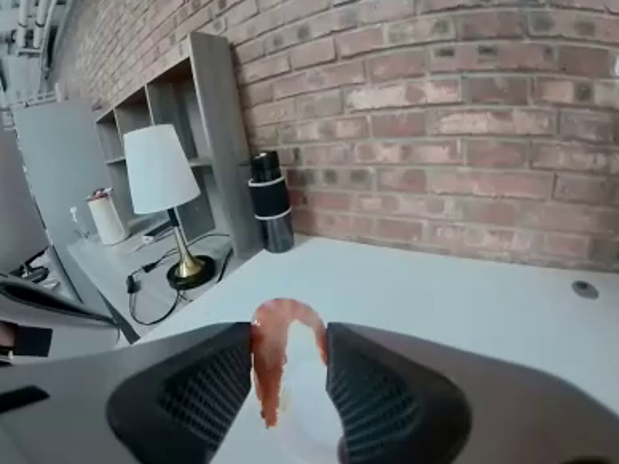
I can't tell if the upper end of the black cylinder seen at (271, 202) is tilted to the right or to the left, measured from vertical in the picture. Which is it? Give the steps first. Ends: upper (262, 152); lower (280, 252)
Result: Left
